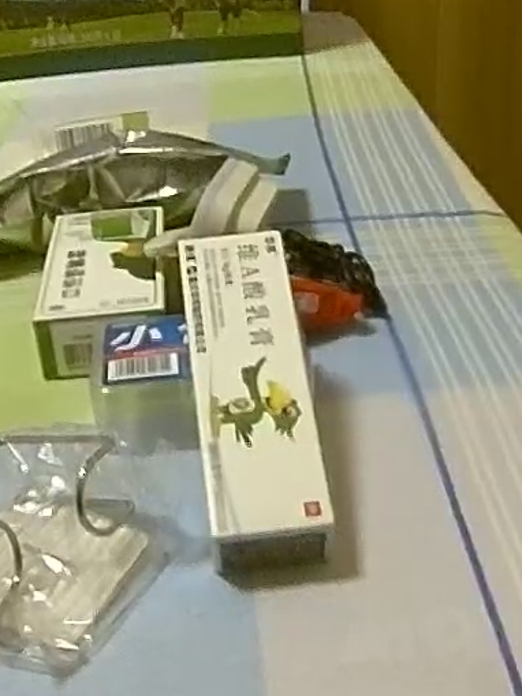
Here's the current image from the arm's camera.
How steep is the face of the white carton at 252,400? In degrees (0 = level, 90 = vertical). 22°
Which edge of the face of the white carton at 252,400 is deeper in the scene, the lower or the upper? The upper edge
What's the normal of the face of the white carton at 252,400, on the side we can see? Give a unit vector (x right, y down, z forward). [-0.02, -0.59, -0.81]
